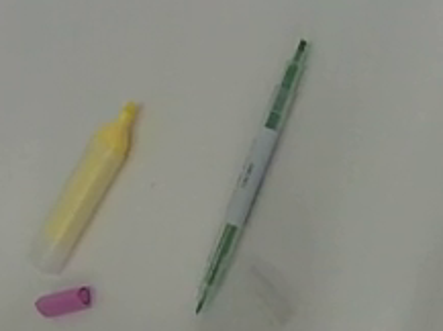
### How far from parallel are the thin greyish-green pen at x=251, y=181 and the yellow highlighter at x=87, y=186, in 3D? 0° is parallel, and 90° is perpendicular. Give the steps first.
Ends: upper x=305, y=41; lower x=200, y=312
Axis, lower to upper (right, down, forward): (0.36, -0.93, 0.08)
Other ends: upper x=134, y=102; lower x=40, y=268
Other axis, lower to upper: (0.52, -0.86, 0.00)
Result: 11°

